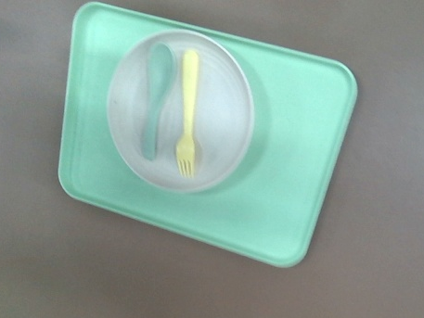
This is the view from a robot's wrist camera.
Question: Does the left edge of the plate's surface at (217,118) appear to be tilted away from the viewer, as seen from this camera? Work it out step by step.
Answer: Normal (right, down, forward): (-0.30, 0.08, -0.95)
Result: Yes.

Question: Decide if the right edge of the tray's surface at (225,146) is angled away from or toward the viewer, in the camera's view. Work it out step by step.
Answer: Normal (right, down, forward): (-0.33, 0.08, -0.94)
Result: Toward the viewer.

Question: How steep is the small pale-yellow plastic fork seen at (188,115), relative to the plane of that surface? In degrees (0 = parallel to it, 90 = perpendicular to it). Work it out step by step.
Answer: Ends: upper (191,49); lower (184,177)
Axis, lower to upper (right, down, forward): (0.08, -0.99, -0.10)
Other normal: (-0.33, 0.08, -0.94)
Result: 1 degree.

